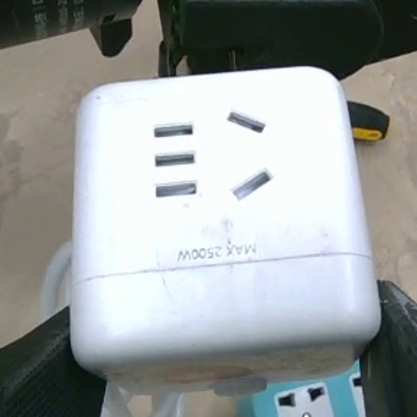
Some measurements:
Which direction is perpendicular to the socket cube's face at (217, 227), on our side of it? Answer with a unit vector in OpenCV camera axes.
(-0.07, -0.36, -0.93)
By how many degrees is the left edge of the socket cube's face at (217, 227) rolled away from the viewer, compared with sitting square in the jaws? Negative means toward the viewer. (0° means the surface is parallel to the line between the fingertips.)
-1
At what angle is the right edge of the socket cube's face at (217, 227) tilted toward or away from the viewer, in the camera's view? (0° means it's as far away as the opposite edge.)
3° toward
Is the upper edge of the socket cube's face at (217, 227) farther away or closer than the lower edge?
Farther away
